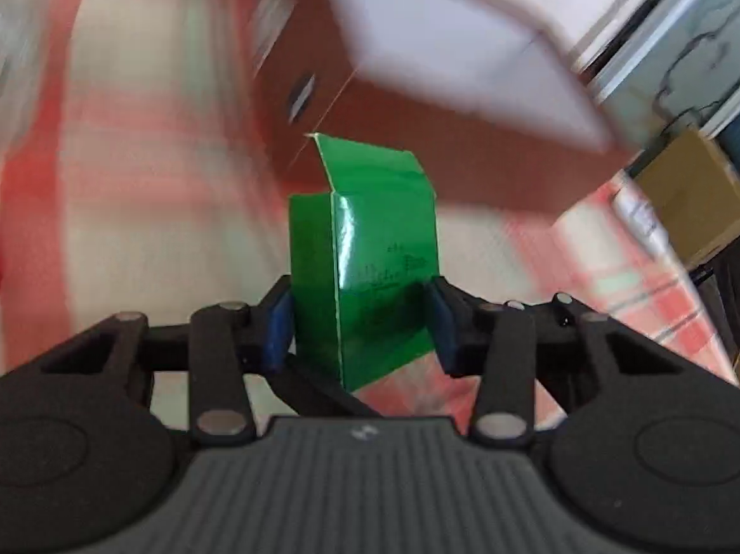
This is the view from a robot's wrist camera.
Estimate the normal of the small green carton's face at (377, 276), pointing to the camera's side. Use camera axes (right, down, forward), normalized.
[0.67, 0.05, -0.74]
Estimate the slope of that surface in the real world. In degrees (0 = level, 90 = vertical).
32°
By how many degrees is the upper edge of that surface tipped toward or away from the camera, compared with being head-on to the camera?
4° toward
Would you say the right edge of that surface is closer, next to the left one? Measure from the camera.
nope
